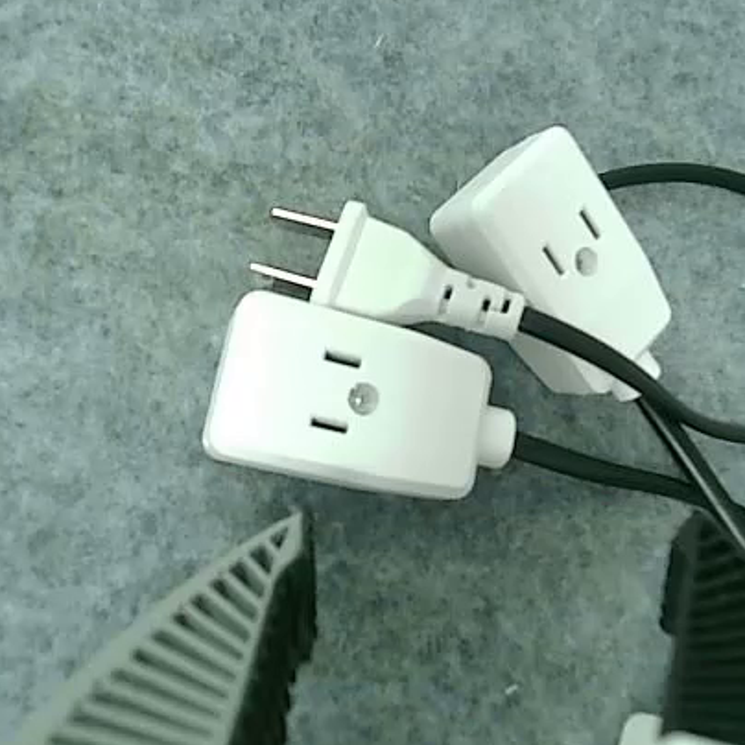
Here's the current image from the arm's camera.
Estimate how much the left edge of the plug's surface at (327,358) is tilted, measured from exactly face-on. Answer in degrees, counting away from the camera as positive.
-13
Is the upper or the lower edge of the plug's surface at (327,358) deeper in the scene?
Upper
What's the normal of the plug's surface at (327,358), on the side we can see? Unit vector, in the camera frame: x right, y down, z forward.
(0.27, -0.17, -0.95)
